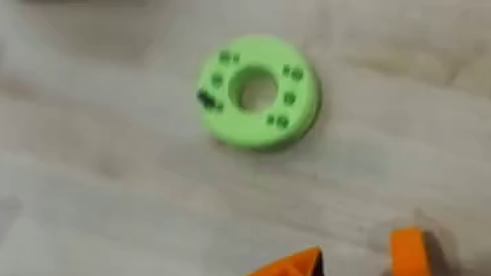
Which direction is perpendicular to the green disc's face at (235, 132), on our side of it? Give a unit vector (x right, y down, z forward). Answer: (-0.37, -0.32, -0.87)
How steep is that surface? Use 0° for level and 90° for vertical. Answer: 2 degrees
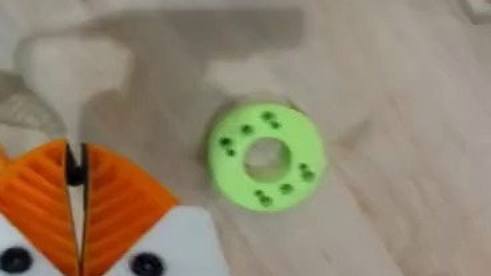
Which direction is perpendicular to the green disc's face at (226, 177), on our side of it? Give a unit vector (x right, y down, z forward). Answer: (0.24, 0.20, -0.95)
